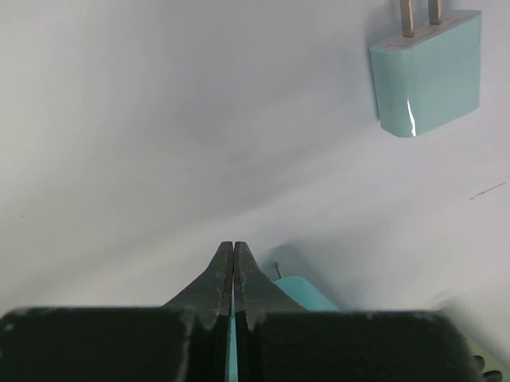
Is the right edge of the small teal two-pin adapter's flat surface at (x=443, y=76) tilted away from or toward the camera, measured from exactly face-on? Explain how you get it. Normal (right, down, forward): x=0.24, y=0.40, z=-0.89
Result: Away from the camera.
